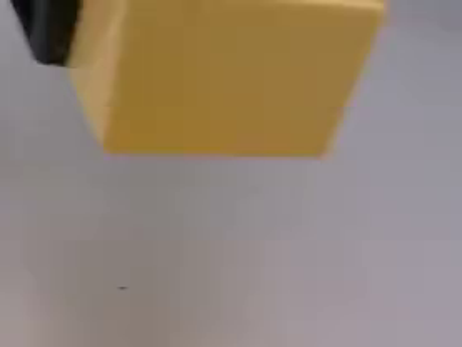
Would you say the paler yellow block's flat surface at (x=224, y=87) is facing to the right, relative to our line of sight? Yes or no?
yes
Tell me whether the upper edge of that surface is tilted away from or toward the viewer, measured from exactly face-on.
toward the viewer
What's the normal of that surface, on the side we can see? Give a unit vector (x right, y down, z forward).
[0.26, 0.51, -0.82]
